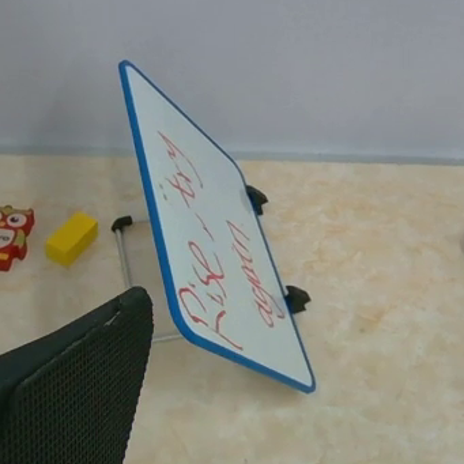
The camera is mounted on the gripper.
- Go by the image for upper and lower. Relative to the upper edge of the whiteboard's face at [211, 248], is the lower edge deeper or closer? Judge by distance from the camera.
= closer
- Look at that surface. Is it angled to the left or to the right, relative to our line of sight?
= right
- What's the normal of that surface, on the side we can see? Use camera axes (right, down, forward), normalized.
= [0.81, -0.49, -0.31]
